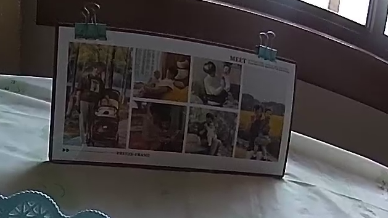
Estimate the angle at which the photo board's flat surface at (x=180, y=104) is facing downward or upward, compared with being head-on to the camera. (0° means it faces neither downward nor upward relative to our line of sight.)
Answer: 4° downward.
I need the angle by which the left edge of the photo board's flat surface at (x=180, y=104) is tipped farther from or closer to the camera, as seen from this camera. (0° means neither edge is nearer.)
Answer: 21° closer to the camera.
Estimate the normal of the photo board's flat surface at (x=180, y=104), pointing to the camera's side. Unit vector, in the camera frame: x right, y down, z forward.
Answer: x=0.40, y=0.08, z=-0.92
